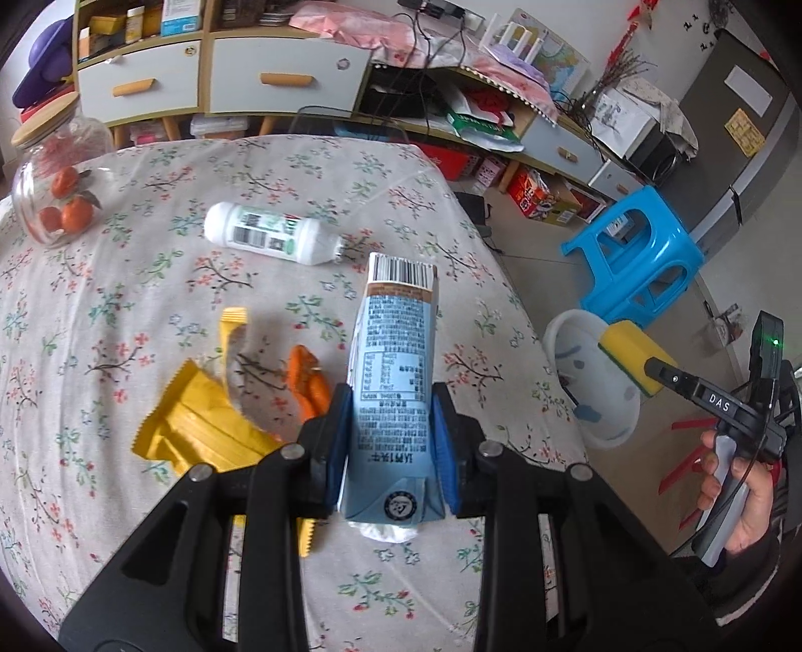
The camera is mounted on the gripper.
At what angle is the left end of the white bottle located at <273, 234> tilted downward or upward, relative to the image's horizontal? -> Up by 13°
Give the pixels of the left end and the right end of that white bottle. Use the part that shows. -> <204, 219> and <343, 251>
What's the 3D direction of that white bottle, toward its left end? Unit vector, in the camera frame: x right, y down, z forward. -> x=-0.93, y=-0.22, z=-0.28
